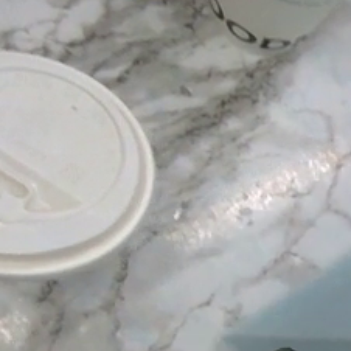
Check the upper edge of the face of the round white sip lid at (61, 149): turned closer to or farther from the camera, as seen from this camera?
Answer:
farther
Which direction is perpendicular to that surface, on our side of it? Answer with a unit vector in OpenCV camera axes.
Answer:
x=0.04, y=-0.29, z=-0.96
